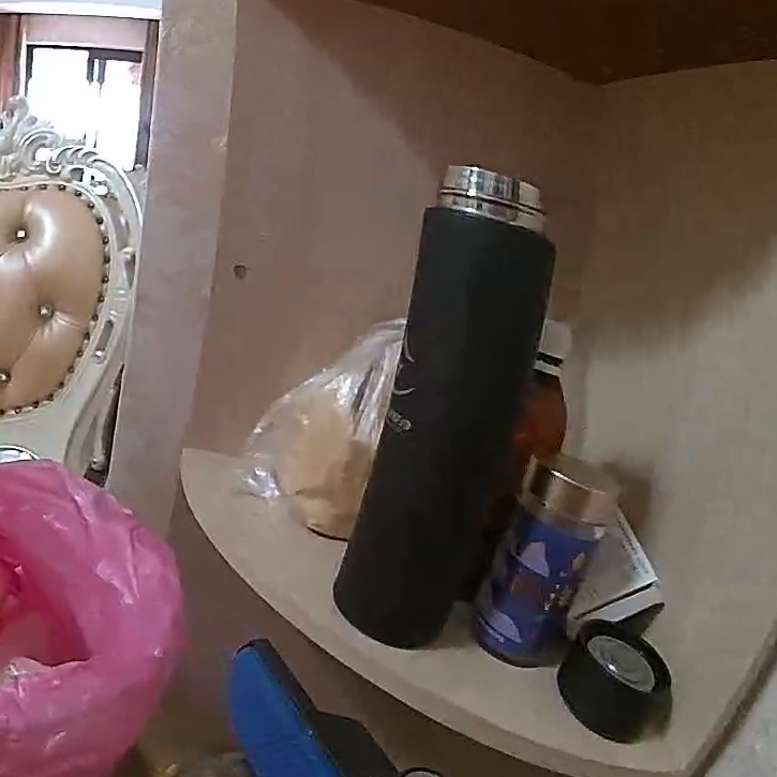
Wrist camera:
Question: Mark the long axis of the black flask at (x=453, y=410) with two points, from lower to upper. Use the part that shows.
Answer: (x=377, y=640) and (x=491, y=171)

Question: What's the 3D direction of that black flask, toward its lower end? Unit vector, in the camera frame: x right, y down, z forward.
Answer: [-0.24, 0.96, 0.17]

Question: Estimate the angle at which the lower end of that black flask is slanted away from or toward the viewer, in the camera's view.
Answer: 11° away from the viewer

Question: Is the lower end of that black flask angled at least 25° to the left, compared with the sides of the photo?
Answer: no

